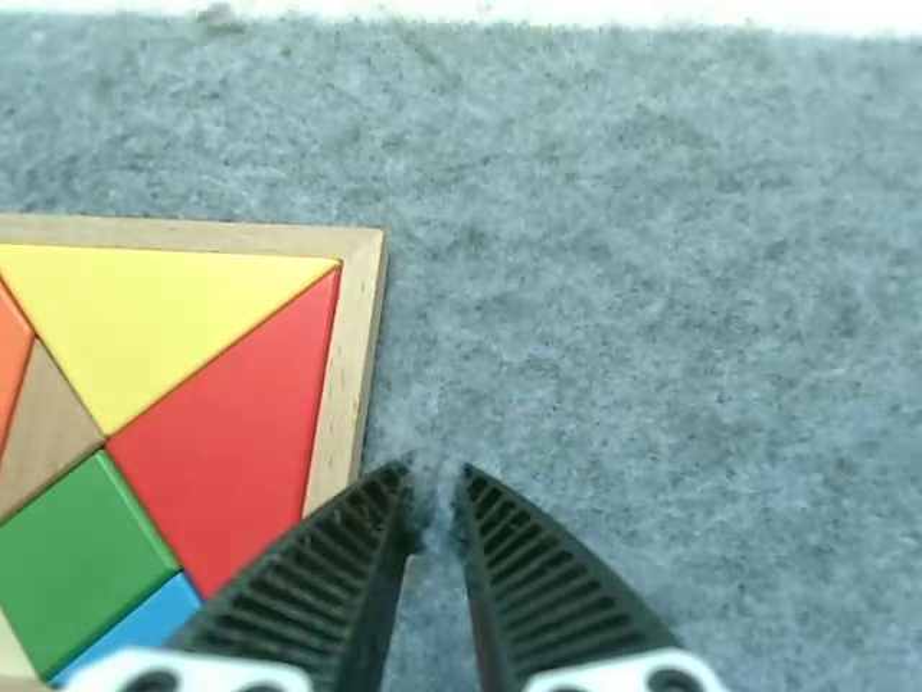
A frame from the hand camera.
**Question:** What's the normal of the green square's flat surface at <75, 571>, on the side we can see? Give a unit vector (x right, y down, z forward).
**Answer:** [-0.07, -0.33, -0.94]

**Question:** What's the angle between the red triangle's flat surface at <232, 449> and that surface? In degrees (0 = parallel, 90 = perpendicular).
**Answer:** 1°

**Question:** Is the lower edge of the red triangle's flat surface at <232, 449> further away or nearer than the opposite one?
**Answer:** nearer

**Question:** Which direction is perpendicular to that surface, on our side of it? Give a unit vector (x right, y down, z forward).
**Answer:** [-0.05, -0.33, -0.94]

